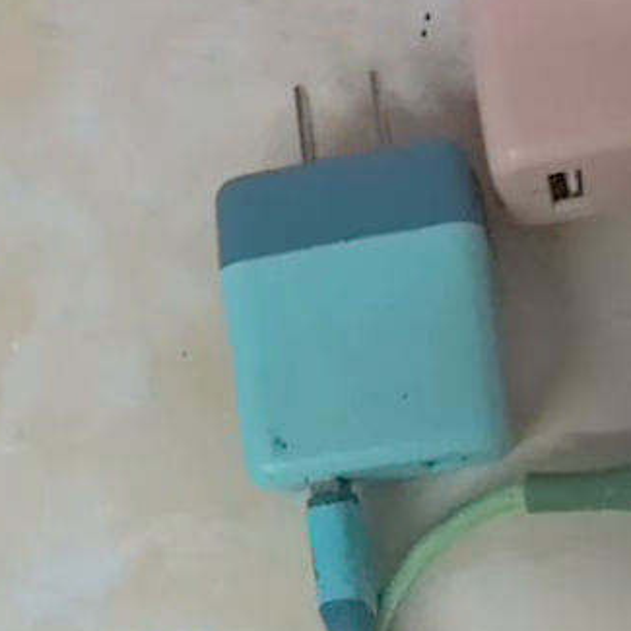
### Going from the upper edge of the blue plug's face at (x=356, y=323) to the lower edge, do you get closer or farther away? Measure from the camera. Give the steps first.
Normal (right, down, forward): [-0.23, -0.18, -0.96]
Result: closer

